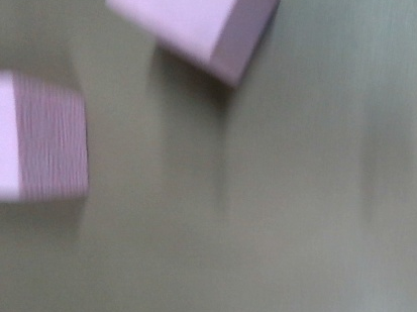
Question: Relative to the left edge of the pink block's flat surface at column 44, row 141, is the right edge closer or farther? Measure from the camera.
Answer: Farther

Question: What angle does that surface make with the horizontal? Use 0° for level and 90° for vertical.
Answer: 90°

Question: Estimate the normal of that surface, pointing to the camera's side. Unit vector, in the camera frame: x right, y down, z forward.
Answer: x=0.95, y=0.00, z=-0.31

